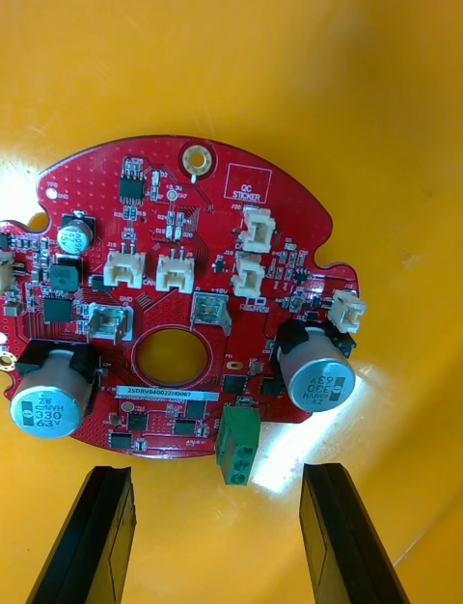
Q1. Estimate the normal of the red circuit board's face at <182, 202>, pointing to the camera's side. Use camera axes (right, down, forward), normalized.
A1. (0.12, 0.45, -0.89)

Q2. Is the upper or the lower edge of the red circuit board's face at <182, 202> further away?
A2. Lower

